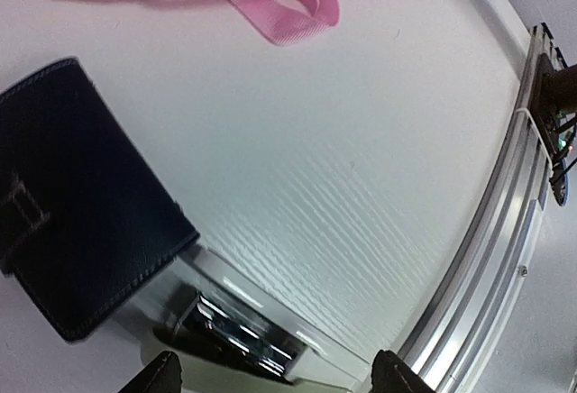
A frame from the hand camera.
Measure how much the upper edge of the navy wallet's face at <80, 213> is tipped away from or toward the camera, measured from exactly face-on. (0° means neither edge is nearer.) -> 7 deg away from the camera
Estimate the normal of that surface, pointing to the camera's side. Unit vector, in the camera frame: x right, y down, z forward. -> [0.46, -0.17, -0.87]
